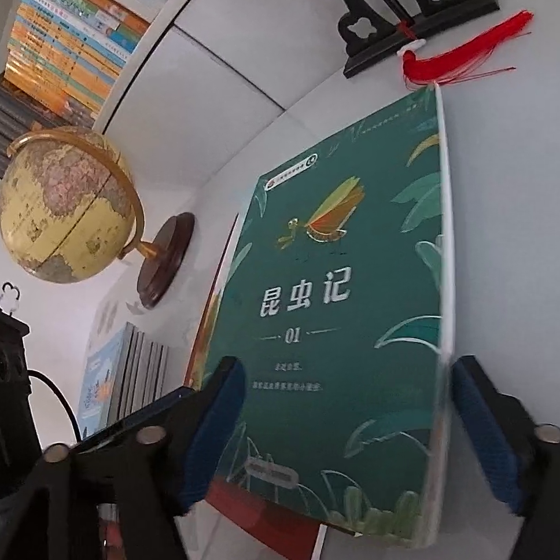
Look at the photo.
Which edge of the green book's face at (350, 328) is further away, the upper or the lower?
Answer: upper
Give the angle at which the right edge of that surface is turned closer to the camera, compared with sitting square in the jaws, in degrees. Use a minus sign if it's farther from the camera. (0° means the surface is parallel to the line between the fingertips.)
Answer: 40
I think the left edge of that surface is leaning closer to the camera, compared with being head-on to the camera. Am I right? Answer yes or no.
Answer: no
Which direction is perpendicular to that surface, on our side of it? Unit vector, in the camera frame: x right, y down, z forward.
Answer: (-0.74, -0.40, -0.54)
